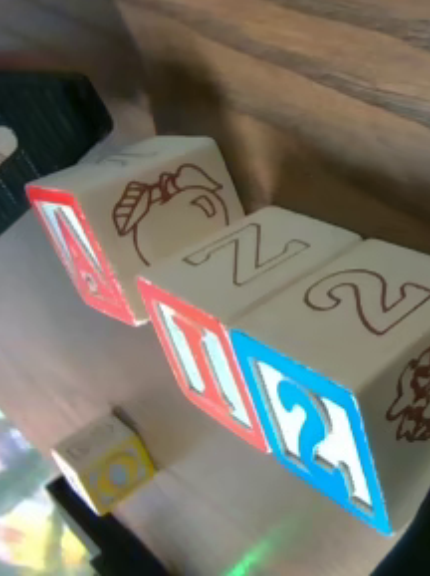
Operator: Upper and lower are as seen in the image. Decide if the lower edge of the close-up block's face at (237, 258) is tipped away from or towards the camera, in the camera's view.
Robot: Towards
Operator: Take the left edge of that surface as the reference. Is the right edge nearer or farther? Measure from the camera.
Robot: Nearer
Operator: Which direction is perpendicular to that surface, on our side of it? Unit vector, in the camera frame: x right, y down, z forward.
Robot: x=-0.30, y=-0.80, z=-0.51
